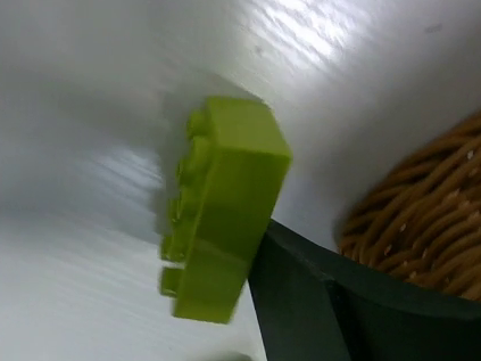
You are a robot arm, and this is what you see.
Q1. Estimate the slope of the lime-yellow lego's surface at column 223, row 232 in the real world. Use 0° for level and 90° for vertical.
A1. 3°

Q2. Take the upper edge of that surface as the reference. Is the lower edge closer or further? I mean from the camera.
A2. Further

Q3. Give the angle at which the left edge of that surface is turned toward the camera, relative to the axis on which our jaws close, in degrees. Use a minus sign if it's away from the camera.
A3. -2

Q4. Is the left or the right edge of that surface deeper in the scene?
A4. Right

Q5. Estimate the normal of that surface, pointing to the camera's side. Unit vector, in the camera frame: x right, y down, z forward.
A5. x=0.16, y=0.58, z=-0.80

